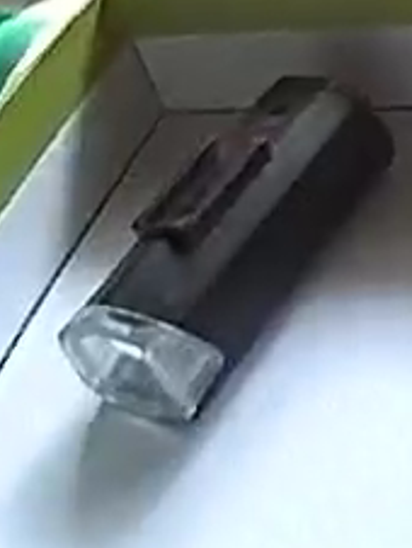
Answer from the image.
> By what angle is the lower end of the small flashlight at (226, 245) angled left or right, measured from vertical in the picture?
Left by 38 degrees
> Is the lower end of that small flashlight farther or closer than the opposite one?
Closer
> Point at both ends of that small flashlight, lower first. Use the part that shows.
(107, 405) and (350, 89)
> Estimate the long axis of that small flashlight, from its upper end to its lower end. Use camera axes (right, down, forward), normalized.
x=-0.57, y=0.72, z=-0.40
